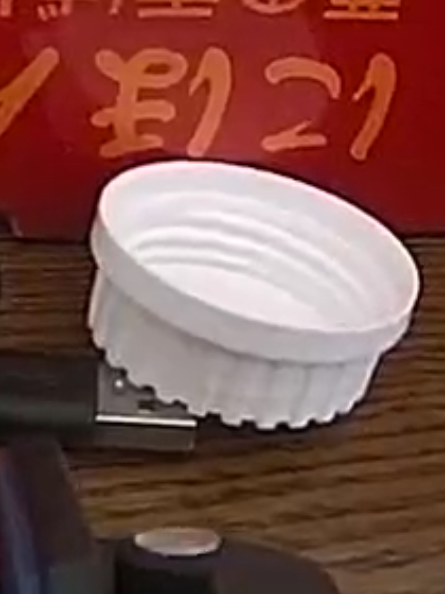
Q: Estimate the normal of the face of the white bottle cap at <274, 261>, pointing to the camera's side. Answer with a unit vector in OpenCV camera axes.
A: [0.30, -0.81, -0.51]
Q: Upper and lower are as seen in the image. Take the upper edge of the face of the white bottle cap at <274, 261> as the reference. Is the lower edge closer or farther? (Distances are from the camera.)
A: closer
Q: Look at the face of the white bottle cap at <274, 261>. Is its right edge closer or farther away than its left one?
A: farther away
